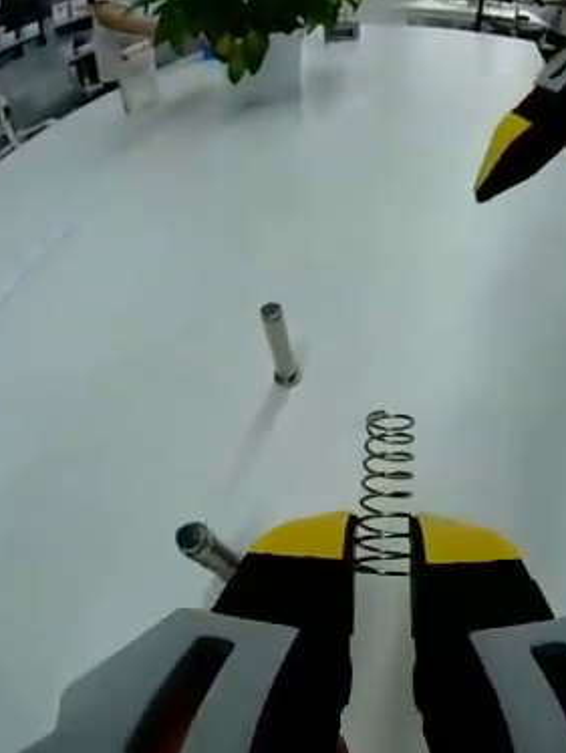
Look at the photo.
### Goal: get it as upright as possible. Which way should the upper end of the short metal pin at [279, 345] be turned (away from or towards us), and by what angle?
0 degrees.

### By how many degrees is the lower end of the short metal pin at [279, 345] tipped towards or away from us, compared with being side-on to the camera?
Away by 49 degrees.

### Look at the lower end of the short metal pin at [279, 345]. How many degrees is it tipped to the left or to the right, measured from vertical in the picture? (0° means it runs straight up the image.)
Right by 15 degrees.

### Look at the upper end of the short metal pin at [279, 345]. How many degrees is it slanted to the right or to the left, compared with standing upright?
0 degrees.

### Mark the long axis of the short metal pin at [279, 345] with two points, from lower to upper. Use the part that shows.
[291, 387] and [269, 302]

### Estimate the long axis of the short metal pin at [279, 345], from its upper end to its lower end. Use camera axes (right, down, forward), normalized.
x=0.17, y=0.59, z=0.79

